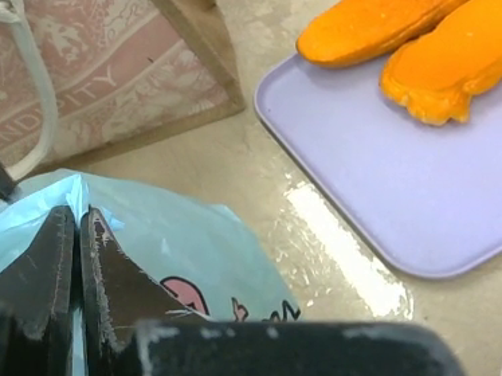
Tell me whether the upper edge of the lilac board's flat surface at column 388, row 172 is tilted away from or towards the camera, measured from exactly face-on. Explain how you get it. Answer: Normal (right, down, forward): x=-0.26, y=-0.39, z=-0.88
Result: away
